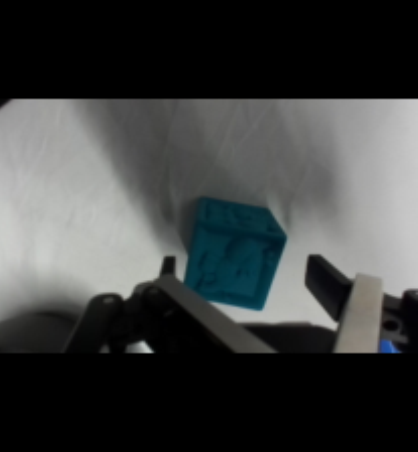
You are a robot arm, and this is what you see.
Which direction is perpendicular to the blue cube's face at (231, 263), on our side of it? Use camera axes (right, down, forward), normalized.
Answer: [-0.02, 0.33, -0.94]
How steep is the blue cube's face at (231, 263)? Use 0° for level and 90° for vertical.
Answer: 1 degree.
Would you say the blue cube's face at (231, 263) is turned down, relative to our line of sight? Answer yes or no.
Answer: Yes.
